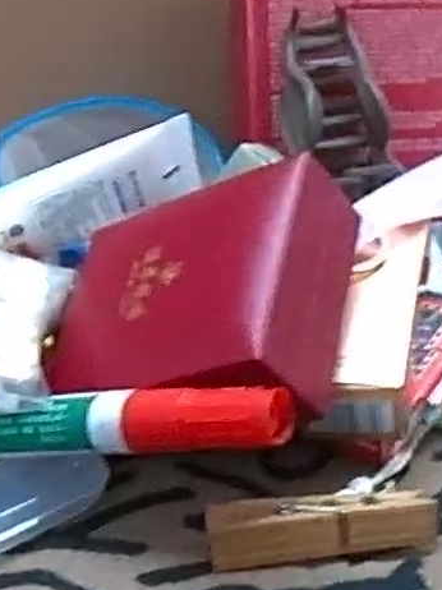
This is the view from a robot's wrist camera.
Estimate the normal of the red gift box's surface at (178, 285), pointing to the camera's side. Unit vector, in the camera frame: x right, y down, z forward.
(-0.59, -0.54, -0.60)
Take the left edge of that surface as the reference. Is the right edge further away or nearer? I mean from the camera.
nearer
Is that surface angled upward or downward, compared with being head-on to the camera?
upward
